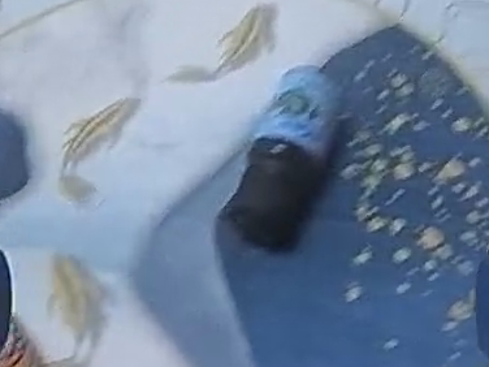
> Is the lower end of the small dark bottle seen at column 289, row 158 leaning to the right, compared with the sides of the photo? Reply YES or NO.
NO
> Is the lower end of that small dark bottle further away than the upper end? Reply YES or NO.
NO
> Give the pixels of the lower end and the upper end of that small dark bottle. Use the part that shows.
column 260, row 247 and column 317, row 69
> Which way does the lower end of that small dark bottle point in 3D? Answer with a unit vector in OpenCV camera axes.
[-0.30, 0.87, -0.39]
